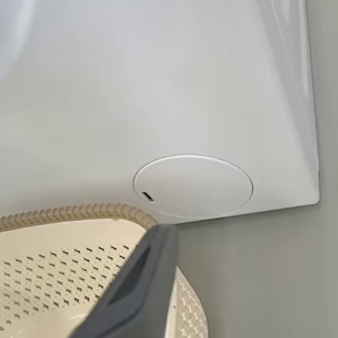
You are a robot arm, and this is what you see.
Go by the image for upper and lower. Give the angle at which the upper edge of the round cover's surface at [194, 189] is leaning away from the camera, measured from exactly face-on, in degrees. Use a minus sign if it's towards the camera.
-57
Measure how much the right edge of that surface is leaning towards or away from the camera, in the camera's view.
Towards the camera by 7°
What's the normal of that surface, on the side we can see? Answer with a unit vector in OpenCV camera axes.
(-0.10, 0.81, -0.57)
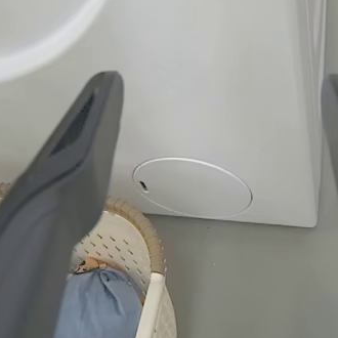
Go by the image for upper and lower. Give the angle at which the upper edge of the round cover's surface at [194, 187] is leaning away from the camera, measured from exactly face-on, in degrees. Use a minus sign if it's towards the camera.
-62
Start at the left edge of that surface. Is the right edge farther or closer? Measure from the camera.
Closer
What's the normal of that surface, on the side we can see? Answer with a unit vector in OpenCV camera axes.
(-0.22, 0.84, -0.49)
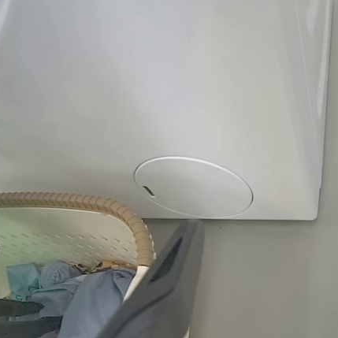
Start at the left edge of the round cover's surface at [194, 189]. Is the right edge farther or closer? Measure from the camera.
Closer
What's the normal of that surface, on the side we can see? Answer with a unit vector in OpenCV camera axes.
(-0.25, 0.81, -0.52)
